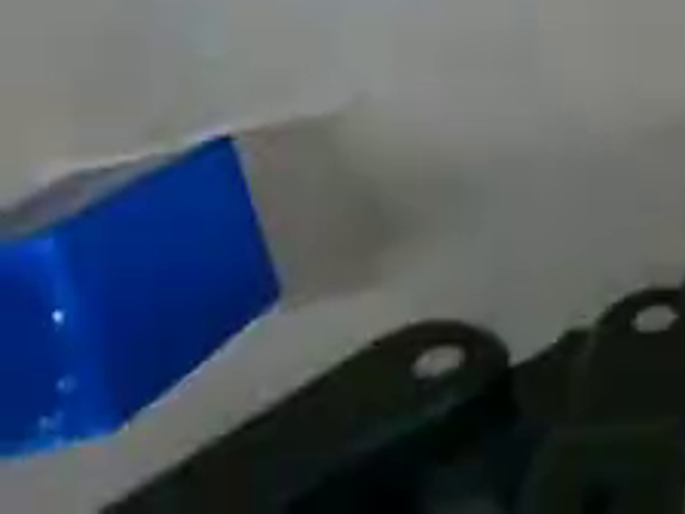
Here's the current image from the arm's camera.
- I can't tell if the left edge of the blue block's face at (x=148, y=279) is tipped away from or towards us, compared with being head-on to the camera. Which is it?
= towards us
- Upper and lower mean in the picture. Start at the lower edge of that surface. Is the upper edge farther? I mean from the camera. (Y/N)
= Y
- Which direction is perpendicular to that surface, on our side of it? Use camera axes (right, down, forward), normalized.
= (0.84, -0.28, -0.47)
